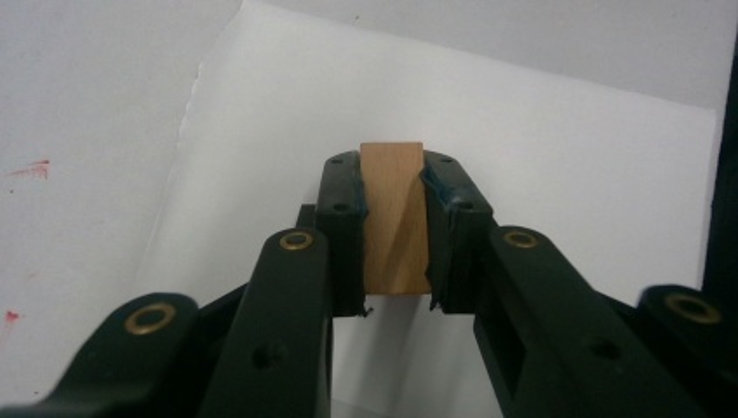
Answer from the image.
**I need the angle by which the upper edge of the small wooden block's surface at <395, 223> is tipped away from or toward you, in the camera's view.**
Away by 4 deg

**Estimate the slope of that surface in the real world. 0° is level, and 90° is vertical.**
5 deg

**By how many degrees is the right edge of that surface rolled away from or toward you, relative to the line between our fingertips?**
Toward by 1 deg

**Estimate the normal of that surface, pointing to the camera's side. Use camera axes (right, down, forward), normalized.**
[-0.02, -0.11, -0.99]

